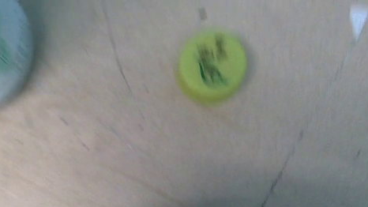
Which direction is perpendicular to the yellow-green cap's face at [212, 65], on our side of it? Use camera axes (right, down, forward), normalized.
(0.05, -0.33, -0.94)
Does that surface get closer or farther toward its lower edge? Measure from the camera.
closer
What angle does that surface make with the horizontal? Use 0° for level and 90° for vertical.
2°
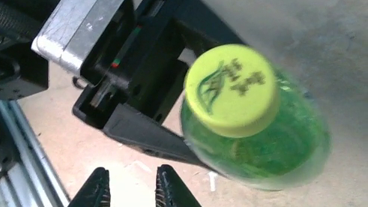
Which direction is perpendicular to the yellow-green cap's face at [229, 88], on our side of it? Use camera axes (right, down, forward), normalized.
(-0.26, -0.22, -0.94)
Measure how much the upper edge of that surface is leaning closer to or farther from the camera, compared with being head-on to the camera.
15° farther from the camera
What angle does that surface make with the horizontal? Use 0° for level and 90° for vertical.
2°
